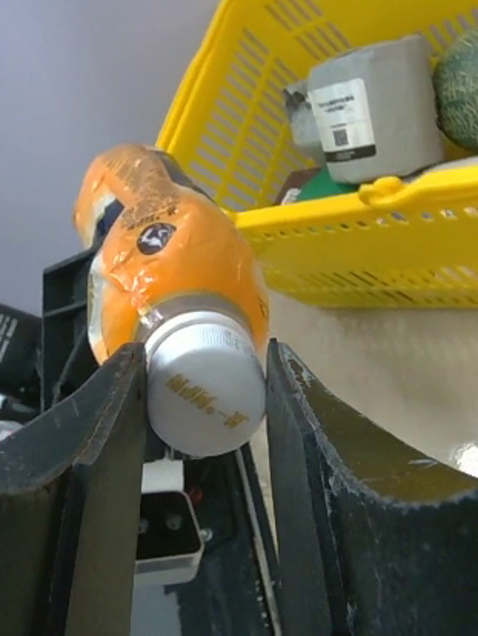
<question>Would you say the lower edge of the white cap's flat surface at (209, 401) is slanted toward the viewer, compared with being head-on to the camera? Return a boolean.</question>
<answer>false</answer>
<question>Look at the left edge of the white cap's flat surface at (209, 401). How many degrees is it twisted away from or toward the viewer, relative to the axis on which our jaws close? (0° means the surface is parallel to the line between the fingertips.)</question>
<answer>toward by 1 deg</answer>
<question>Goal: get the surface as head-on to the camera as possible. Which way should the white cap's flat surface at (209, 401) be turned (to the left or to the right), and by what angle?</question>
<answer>turn it left by 1 deg</answer>
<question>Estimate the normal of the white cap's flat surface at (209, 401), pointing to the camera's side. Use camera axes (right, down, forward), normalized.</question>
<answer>(0.06, 0.56, -0.83)</answer>
